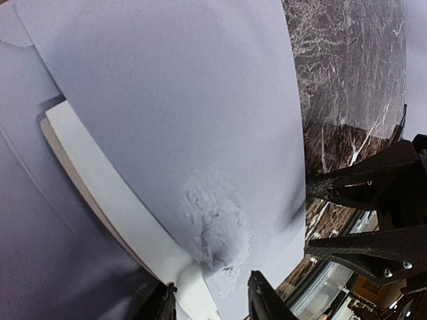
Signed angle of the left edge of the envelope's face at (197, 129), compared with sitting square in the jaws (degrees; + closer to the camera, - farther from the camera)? 37
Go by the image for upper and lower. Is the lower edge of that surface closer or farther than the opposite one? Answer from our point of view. farther
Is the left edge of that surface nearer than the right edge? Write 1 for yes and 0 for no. 1
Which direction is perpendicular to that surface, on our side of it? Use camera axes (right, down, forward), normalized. (0.62, 0.26, -0.74)
